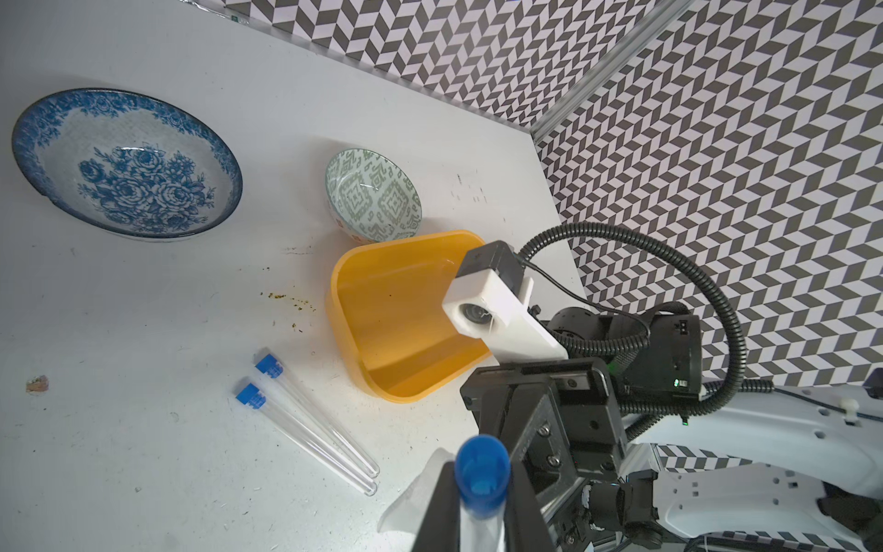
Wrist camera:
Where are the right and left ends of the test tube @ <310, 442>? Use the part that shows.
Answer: <374, 494> and <244, 388>
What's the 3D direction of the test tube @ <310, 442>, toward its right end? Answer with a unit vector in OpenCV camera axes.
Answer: (0.66, 0.73, 0.20)
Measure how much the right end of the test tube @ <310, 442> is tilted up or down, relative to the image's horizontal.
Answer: 39 degrees down
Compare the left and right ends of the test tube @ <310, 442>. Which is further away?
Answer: The right end
